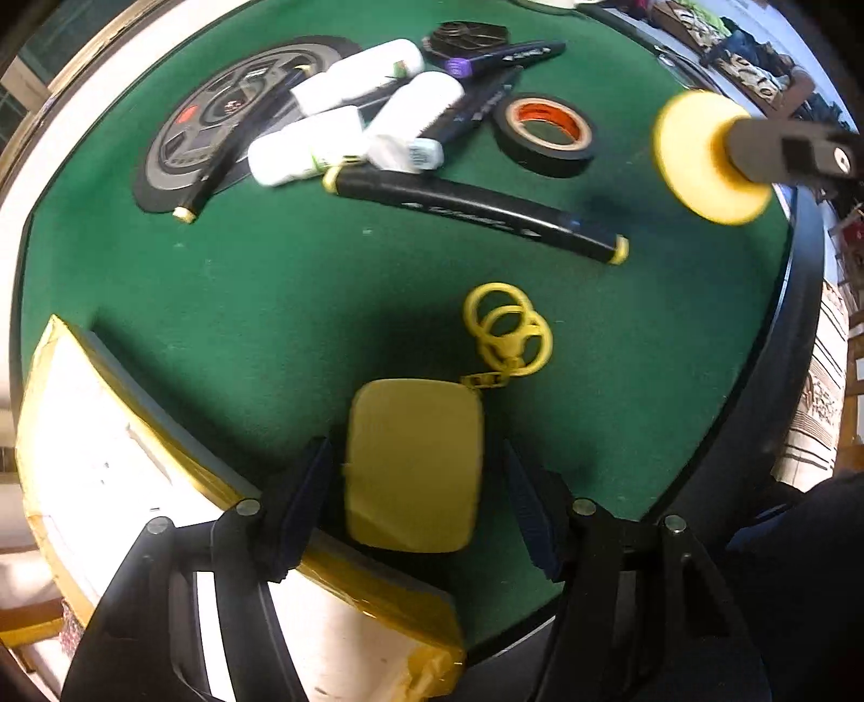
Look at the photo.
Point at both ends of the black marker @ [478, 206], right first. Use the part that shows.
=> [627, 256] and [323, 179]
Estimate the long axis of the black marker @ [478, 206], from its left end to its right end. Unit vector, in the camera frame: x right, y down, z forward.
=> [0.96, 0.28, -0.09]
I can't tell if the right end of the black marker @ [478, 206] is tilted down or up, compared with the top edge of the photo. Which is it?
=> down
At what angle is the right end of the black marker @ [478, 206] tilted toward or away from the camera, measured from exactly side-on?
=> 4 degrees toward
